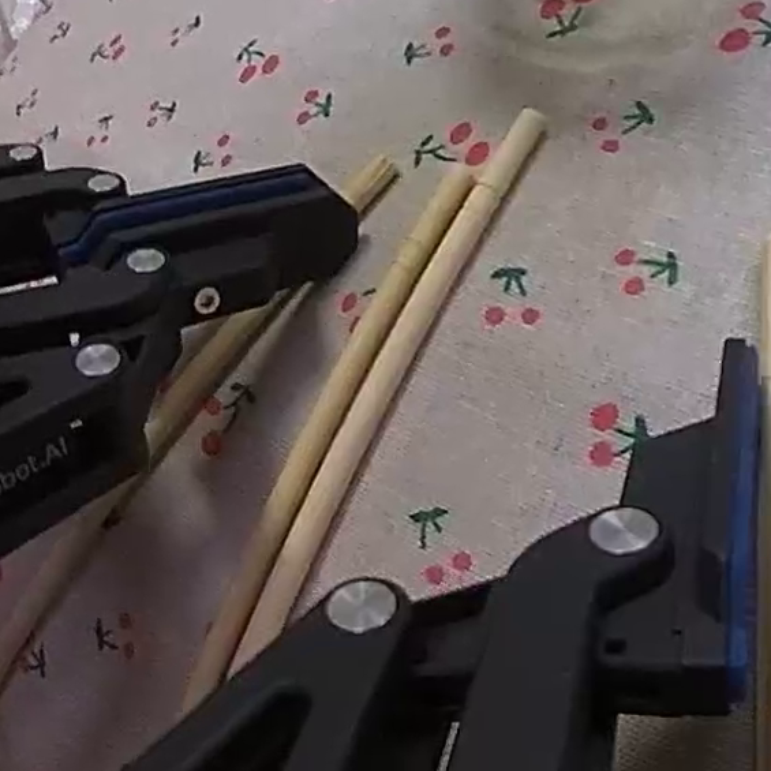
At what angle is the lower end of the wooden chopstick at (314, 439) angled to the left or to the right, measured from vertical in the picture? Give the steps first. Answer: Ends: lower (191, 716); upper (466, 167)
Result: 27 deg left
